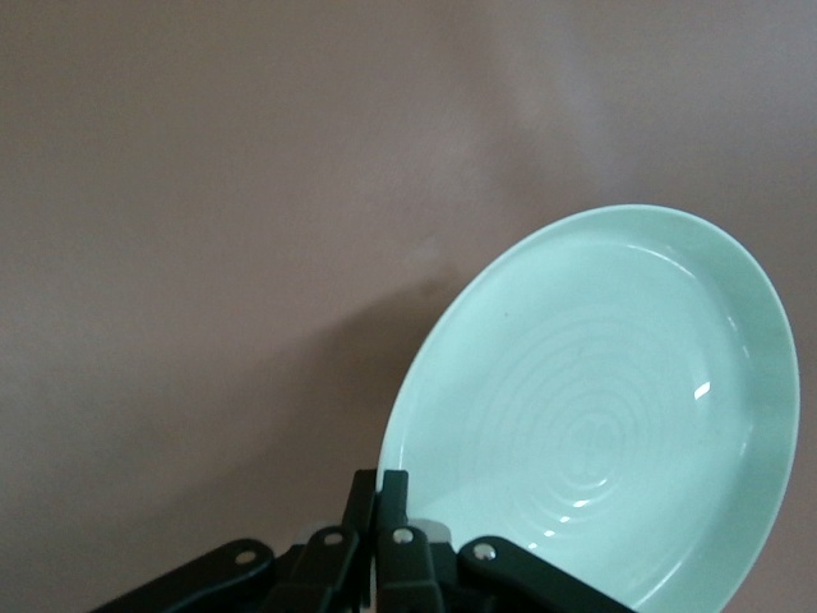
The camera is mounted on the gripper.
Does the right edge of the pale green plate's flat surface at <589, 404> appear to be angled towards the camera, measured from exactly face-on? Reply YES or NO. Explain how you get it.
Normal (right, down, forward): x=0.30, y=0.16, z=-0.94
Result: NO

